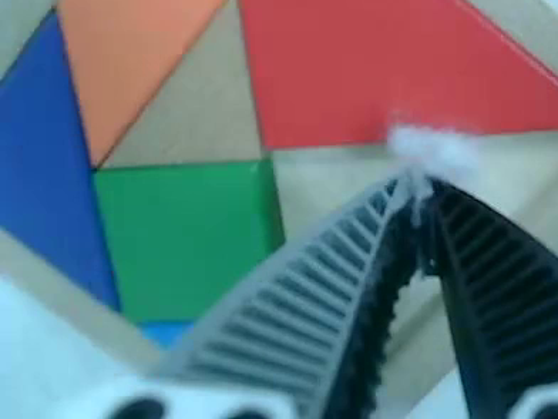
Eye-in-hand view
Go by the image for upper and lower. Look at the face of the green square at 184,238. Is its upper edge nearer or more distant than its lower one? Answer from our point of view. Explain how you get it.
Normal (right, down, forward): (-0.35, 0.43, -0.83)
Result: nearer

